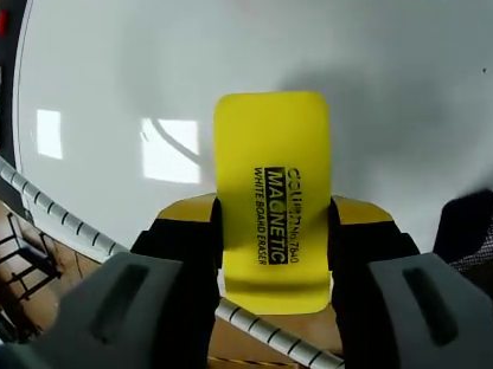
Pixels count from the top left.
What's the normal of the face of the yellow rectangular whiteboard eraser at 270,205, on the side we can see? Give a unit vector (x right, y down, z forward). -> [-0.13, 0.18, -0.97]
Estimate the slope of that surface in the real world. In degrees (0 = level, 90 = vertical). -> 8 degrees.
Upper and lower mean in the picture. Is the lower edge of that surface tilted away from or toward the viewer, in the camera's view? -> Away.
